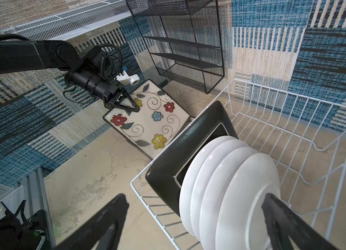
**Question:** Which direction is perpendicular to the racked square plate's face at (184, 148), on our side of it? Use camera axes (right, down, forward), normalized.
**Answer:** x=0.16, y=-0.21, z=-0.96

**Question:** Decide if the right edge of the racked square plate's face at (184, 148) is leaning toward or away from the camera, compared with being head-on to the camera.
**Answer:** Away

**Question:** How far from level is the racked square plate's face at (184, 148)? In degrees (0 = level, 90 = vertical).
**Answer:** 43 deg

